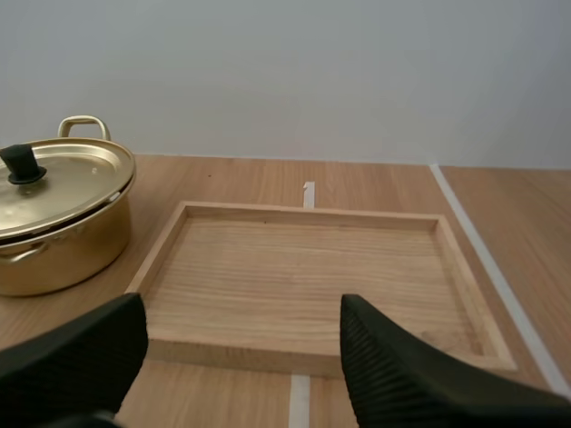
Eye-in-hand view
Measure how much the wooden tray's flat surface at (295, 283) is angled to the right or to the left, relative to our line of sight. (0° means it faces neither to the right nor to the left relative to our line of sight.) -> To the right by 2°.
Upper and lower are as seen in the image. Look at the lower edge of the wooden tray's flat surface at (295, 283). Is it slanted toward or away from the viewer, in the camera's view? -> Toward the viewer.
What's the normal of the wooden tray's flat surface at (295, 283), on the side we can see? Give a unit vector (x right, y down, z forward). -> [0.00, -0.81, -0.58]
